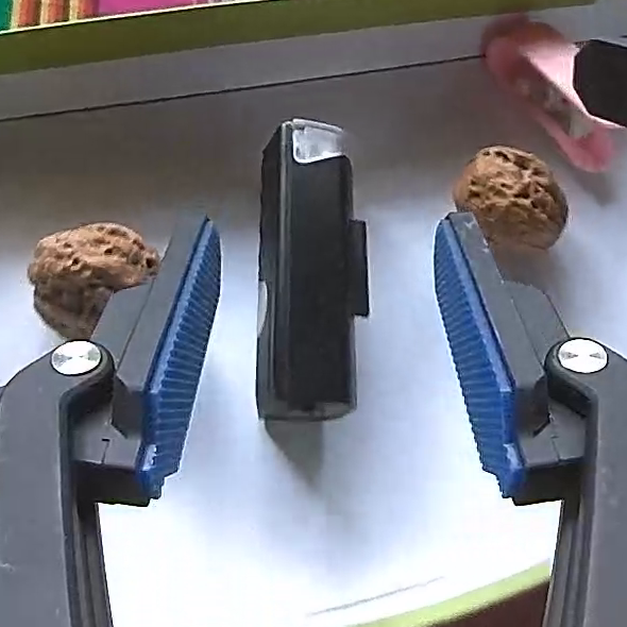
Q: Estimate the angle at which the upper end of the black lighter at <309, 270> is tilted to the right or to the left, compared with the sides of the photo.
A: 2 deg left
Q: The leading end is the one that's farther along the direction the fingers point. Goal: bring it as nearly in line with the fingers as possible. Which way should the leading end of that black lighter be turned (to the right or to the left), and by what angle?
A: turn it 3 deg right
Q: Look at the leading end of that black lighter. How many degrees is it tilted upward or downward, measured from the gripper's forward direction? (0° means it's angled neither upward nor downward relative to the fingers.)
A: 36 deg up
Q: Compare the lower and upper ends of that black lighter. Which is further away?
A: upper
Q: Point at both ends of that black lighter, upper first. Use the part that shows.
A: <304, 119> and <314, 420>
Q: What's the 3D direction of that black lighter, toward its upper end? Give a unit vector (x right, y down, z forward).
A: x=-0.03, y=-0.96, z=0.29
